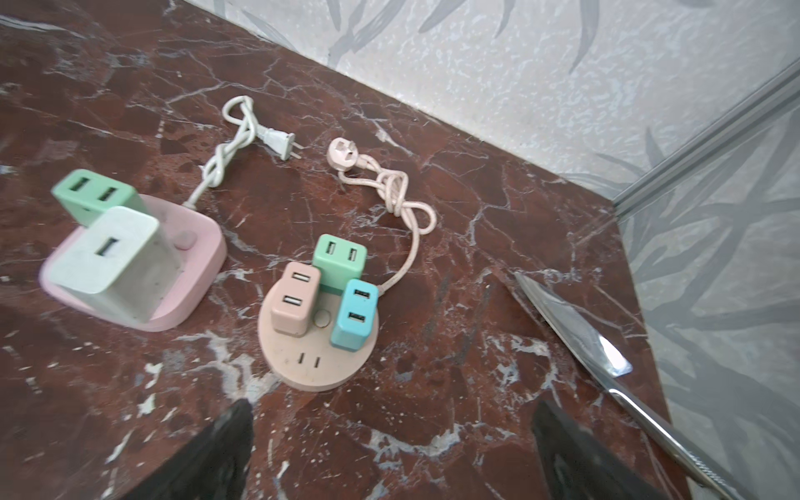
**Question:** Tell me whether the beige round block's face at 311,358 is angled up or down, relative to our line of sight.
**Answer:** up

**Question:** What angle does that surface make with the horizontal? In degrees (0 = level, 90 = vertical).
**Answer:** 2°

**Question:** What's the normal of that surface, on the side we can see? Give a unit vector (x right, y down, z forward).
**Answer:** (0.29, -0.49, -0.82)

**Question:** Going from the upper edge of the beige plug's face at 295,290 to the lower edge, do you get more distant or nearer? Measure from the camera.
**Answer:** nearer

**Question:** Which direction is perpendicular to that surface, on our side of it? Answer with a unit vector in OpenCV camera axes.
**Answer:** (0.27, -0.51, -0.82)

